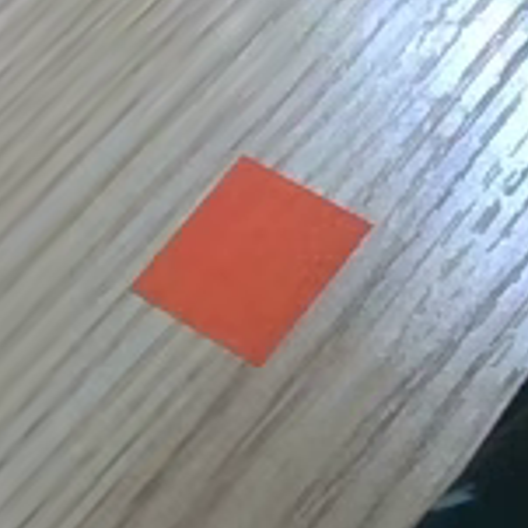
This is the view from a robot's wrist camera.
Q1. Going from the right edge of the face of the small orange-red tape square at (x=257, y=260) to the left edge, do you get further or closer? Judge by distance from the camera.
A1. Further

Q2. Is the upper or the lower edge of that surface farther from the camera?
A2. Upper

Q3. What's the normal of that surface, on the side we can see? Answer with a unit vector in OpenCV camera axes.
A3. x=-0.38, y=-0.38, z=-0.85

